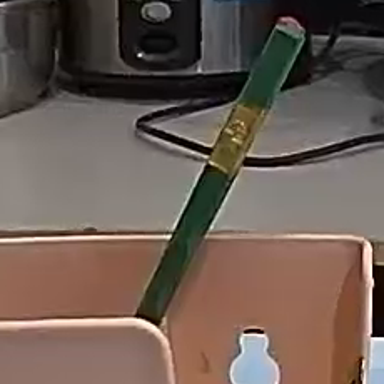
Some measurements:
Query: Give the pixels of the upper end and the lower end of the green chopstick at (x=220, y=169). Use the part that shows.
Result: (x=296, y=20) and (x=146, y=321)
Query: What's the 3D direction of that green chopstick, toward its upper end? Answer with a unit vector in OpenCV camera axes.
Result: [0.40, -0.86, -0.32]
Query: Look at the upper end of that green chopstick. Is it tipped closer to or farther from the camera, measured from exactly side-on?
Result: closer
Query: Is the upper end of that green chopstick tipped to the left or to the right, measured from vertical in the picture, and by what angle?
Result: right by 26 degrees
